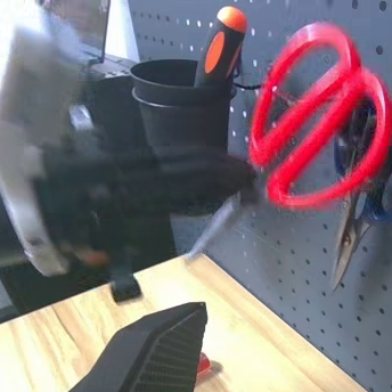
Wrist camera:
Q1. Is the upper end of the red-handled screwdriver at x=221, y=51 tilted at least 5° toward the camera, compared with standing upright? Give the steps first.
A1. Ends: upper x=238, y=9; lower x=205, y=91
Axis, lower to upper (right, down, forward): [0.33, -0.73, -0.60]
Up: [-0.15, -0.90, -0.40]
Result: yes

